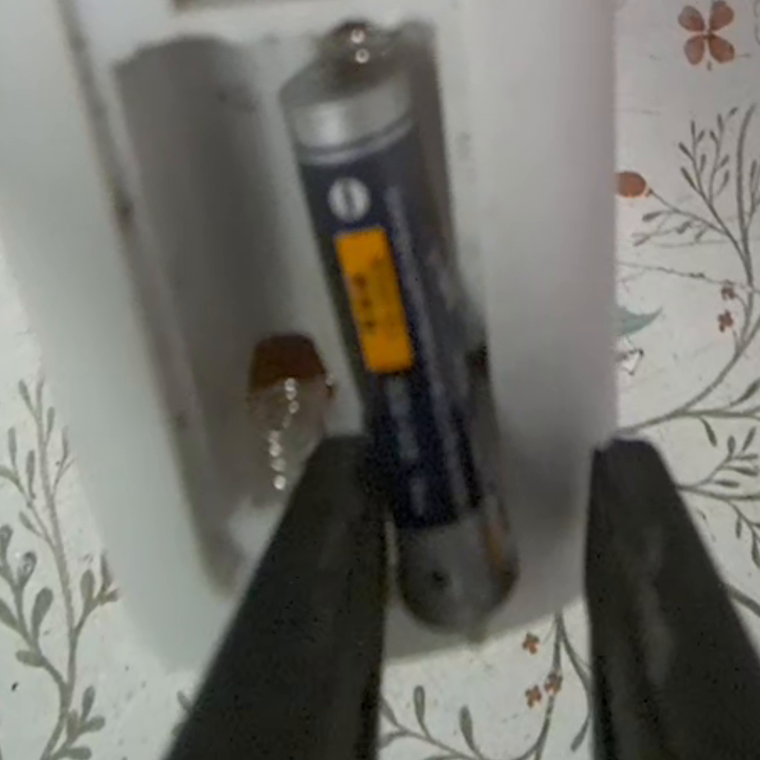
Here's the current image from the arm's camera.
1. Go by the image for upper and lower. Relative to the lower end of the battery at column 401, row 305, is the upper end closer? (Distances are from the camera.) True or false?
True.
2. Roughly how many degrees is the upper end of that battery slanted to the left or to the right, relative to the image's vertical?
12° to the left.
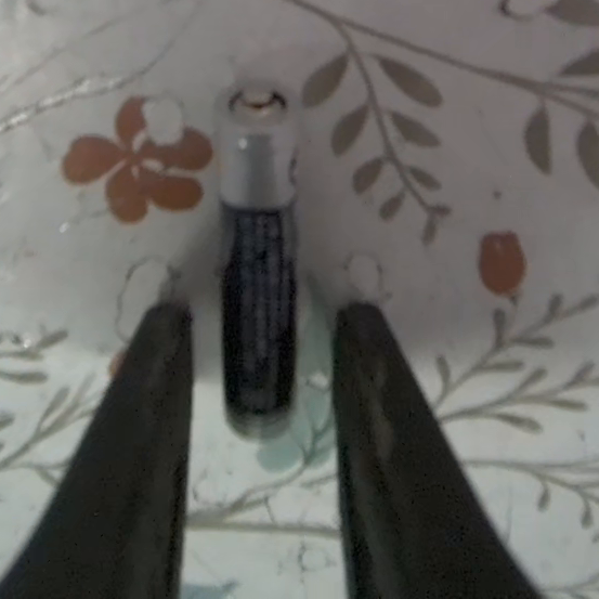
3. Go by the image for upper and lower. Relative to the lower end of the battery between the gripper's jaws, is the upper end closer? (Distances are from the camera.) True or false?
True.
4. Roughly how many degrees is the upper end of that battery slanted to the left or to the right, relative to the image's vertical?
0°.
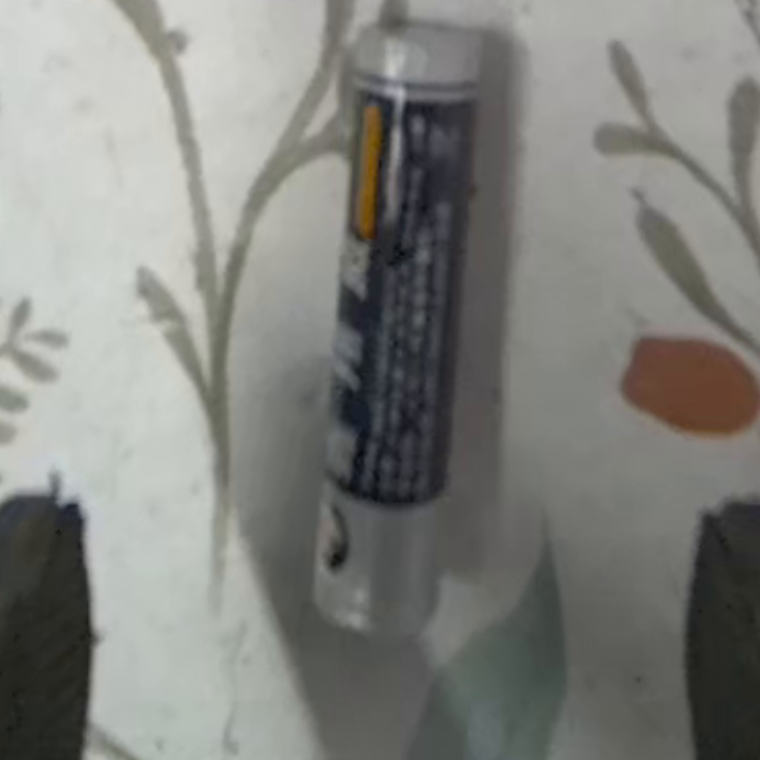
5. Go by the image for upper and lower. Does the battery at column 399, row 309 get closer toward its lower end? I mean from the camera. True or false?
False.
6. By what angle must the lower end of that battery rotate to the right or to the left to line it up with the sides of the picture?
Turn it 5° to the right.
